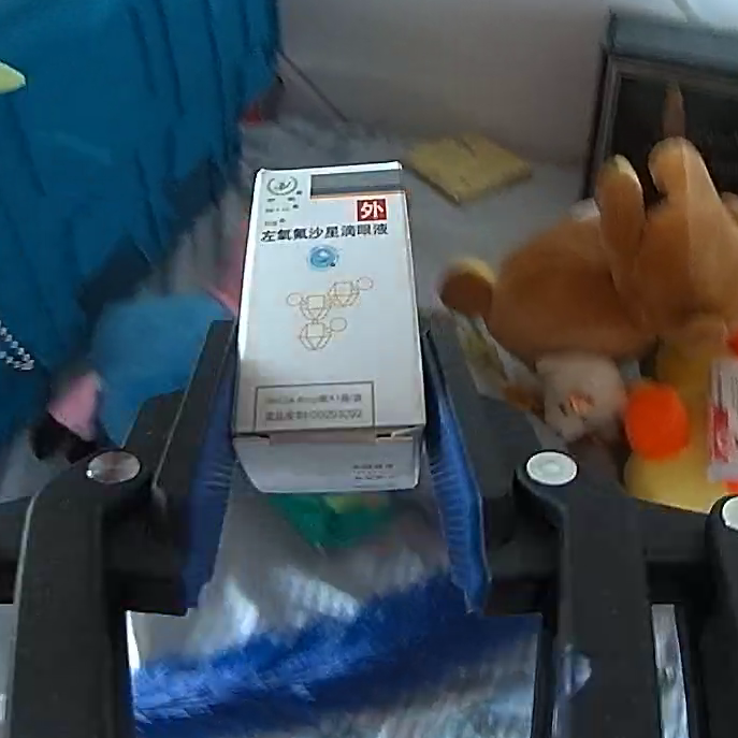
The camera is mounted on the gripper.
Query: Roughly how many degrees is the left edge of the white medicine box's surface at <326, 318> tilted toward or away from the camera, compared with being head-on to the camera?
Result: Away from the camera by 5 degrees
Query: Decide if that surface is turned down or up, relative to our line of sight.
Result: Up
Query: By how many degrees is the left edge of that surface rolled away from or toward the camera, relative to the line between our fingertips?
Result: Away from the camera by 5 degrees
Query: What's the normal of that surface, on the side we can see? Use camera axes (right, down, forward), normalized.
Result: (-0.03, -0.46, -0.89)
